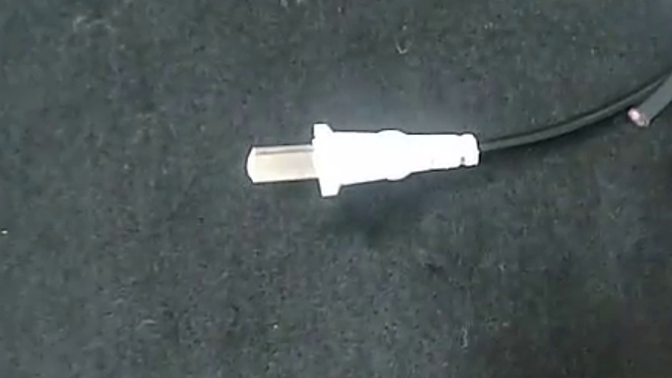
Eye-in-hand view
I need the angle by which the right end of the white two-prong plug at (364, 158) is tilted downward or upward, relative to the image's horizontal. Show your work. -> Ends: right (479, 149); left (246, 165)
Result: up by 4°
